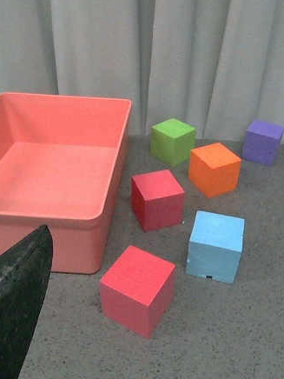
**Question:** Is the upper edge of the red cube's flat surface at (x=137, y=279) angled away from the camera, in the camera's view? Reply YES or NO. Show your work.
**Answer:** Normal (right, down, forward): (0.02, -0.79, -0.61)
Result: YES

